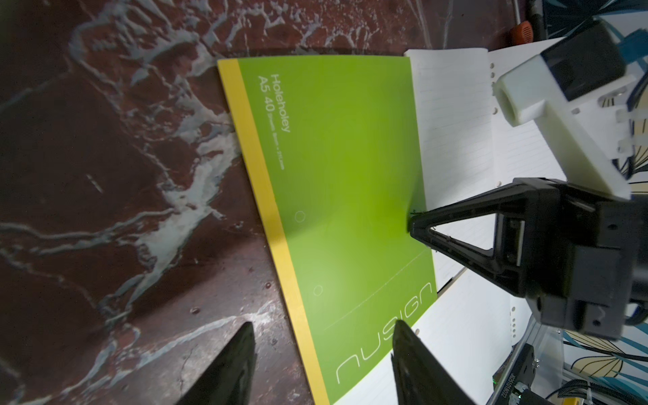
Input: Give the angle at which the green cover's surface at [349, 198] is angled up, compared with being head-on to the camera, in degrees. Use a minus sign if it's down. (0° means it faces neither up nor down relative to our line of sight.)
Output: -4
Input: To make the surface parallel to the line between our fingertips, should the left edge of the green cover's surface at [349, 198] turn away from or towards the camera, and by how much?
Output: turn it 33 deg away from the camera
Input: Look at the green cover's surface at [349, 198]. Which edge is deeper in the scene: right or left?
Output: the right edge
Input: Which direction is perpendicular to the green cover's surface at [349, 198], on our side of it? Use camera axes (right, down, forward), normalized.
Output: x=0.55, y=0.07, z=-0.83
